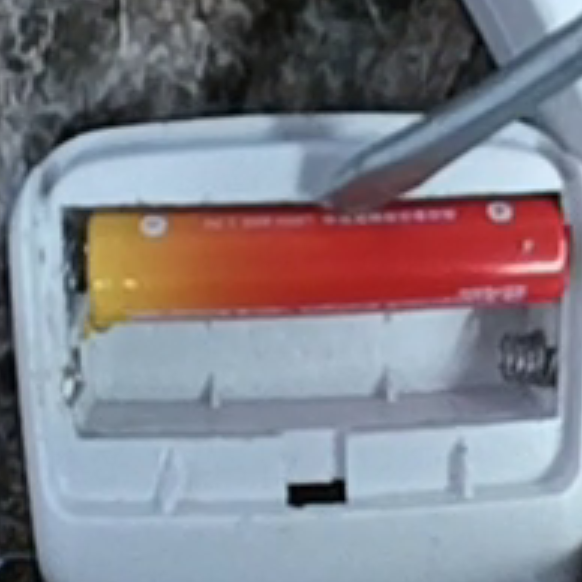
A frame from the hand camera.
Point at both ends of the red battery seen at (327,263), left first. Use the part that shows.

(85,266) and (569,252)

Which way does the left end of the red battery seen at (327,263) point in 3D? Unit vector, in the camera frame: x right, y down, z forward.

(-1.00, 0.03, -0.05)

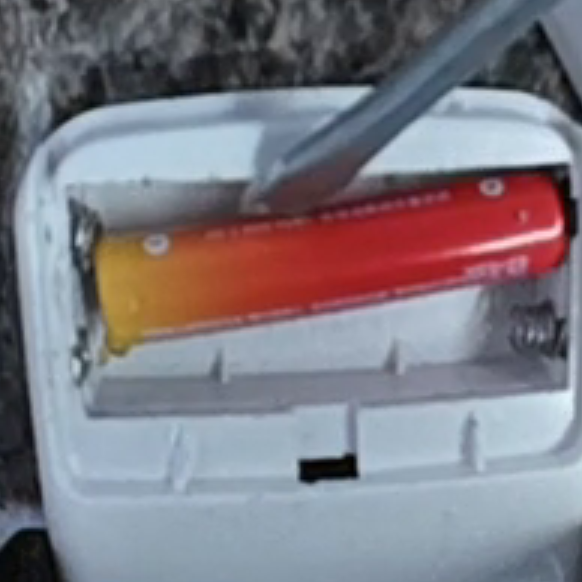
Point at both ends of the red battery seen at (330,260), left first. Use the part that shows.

(91,303) and (567,208)

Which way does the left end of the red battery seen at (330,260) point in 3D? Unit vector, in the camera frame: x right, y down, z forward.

(-0.98, 0.19, -0.02)

